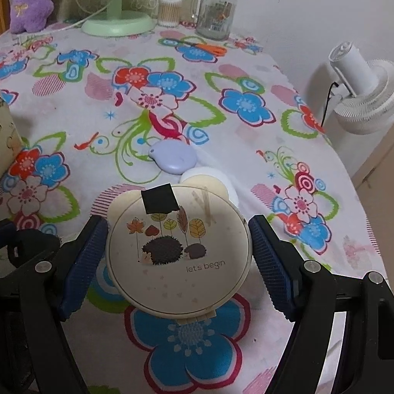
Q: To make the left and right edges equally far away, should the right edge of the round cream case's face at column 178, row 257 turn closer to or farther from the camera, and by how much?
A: turn it farther from the camera by 5°
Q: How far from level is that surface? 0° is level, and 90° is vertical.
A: 12°
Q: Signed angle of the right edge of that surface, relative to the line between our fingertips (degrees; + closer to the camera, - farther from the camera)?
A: 5
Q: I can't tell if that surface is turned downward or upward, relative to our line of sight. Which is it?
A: upward
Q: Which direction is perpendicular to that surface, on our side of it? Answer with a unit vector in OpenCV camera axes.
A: (-0.02, -0.53, -0.85)
